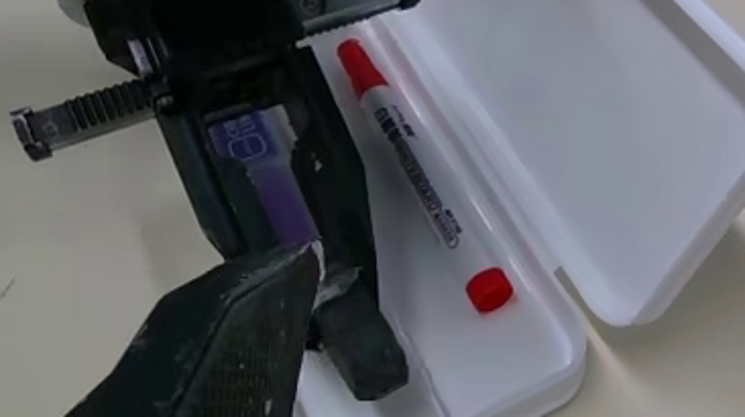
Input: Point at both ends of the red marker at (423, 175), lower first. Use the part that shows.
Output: (498, 309) and (348, 39)
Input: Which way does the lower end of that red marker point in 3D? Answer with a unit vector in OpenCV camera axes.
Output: x=0.39, y=0.78, z=-0.49
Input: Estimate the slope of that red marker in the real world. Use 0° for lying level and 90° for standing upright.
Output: 6 degrees.
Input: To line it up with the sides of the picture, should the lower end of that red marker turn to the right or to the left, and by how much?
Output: Turn it 29 degrees left.
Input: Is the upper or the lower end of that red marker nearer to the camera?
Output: Lower.
